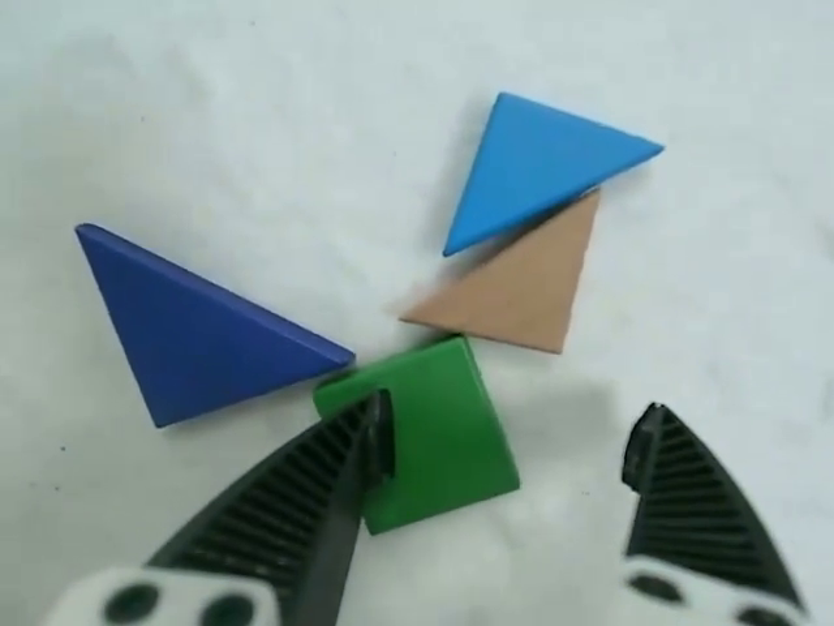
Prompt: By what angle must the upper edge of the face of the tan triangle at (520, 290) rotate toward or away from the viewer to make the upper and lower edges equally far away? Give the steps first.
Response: Normal (right, down, forward): (-0.17, 0.17, -0.97)
Result: turn it 8 deg away from the viewer

